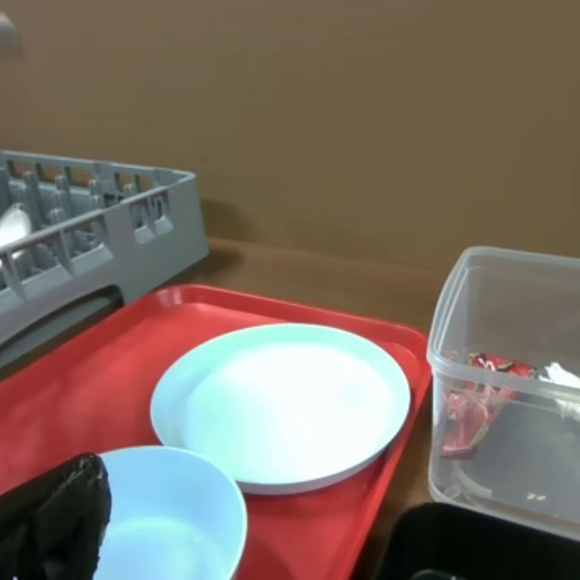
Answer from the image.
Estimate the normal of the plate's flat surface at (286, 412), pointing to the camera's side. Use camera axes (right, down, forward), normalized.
(-0.04, -0.89, -0.46)
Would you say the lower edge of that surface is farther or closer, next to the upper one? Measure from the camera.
Closer
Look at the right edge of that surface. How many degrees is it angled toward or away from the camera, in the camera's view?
5° toward the camera
